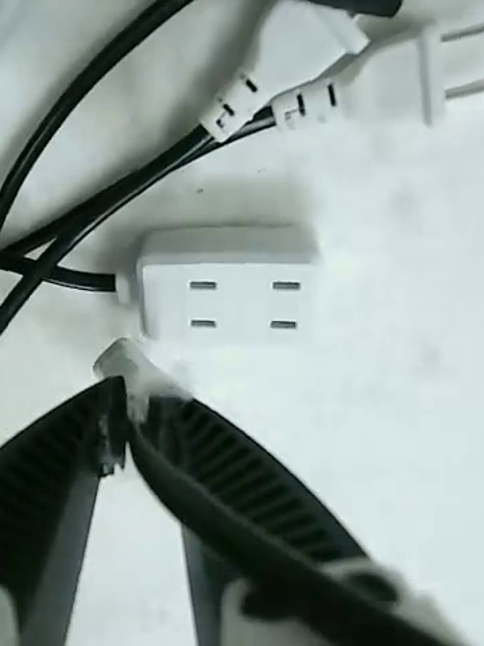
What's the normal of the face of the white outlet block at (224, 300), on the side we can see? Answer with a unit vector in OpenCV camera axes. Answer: x=0.05, y=0.52, z=-0.85
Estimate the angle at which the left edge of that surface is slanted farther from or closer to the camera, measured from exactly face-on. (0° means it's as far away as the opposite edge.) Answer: 2 deg closer.
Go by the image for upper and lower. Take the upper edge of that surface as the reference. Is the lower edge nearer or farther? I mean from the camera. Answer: Farther.
